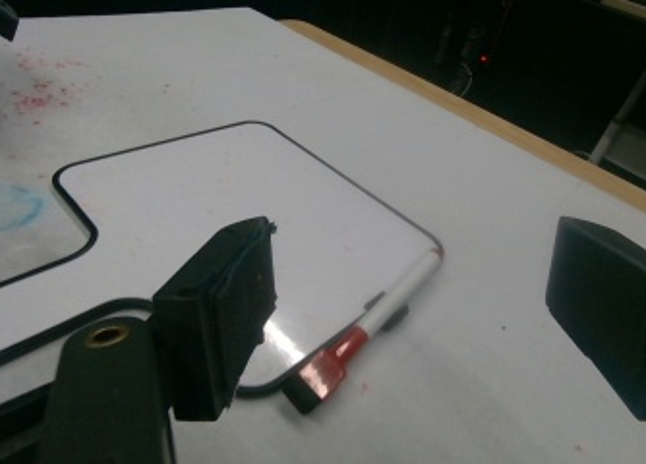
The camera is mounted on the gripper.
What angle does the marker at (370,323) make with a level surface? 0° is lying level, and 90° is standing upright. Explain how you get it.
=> Ends: upper (441,249); lower (293,403)
Axis, lower to upper (right, down, forward): (0.63, -0.42, 0.65)
Up: (0.12, -0.75, -0.65)
Result: 2 degrees
